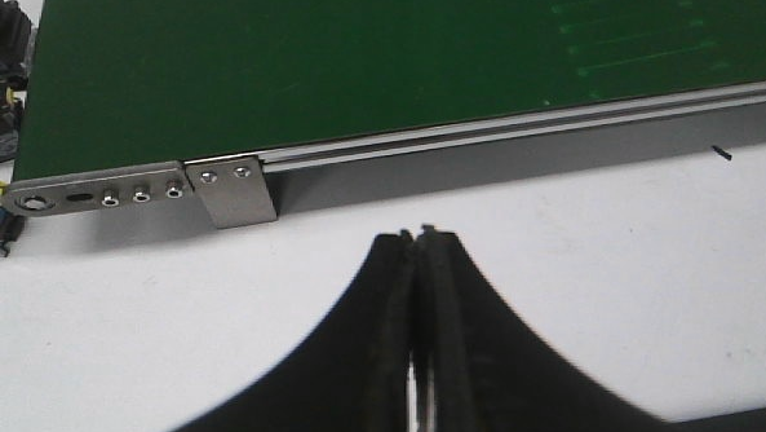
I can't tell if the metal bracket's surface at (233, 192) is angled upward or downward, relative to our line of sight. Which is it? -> Down
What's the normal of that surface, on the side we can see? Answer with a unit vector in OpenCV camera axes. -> x=0.15, y=0.89, z=-0.42
